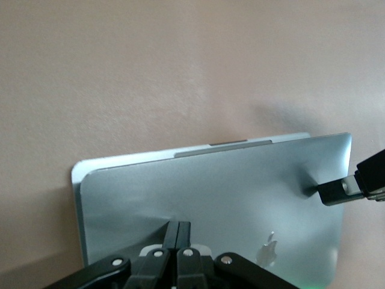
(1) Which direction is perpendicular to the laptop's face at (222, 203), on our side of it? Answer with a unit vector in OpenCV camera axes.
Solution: x=0.47, y=0.07, z=-0.88
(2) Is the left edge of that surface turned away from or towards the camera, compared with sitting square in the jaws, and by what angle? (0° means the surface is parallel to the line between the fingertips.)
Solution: Towards the camera by 29°.
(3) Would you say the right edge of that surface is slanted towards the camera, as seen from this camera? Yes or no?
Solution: No.
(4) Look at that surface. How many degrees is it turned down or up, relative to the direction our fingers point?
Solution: 0°.
